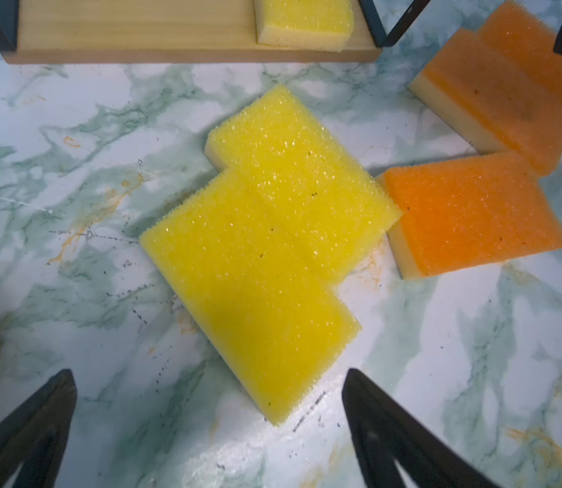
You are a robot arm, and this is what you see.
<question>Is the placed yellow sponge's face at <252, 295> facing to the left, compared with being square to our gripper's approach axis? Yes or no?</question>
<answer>no</answer>
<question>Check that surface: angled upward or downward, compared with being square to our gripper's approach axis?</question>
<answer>upward</answer>
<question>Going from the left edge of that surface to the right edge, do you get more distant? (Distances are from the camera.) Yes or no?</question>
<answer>yes</answer>
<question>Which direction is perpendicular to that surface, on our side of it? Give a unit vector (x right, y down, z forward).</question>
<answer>x=0.37, y=-0.24, z=-0.89</answer>
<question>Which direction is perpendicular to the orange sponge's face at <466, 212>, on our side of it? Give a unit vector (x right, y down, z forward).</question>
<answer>x=0.36, y=-0.24, z=-0.90</answer>
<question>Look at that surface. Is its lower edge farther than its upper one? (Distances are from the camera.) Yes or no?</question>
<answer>no</answer>
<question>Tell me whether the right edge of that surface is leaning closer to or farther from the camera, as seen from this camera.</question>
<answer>farther from the camera</answer>
